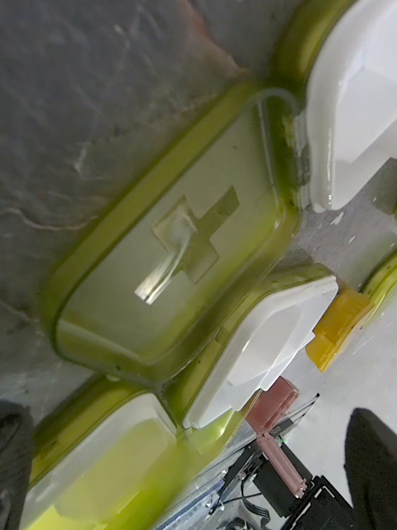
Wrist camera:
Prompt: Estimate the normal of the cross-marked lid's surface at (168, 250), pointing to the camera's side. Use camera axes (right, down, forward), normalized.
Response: x=0.64, y=0.61, z=-0.47

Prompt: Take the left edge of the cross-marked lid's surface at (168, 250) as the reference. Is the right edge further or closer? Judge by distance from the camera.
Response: further

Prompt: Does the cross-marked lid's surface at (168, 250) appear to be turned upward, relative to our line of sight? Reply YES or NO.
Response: NO

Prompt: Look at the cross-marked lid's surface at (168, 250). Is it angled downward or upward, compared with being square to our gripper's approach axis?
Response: downward

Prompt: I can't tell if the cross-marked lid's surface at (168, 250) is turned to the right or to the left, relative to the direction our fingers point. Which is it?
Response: to the right

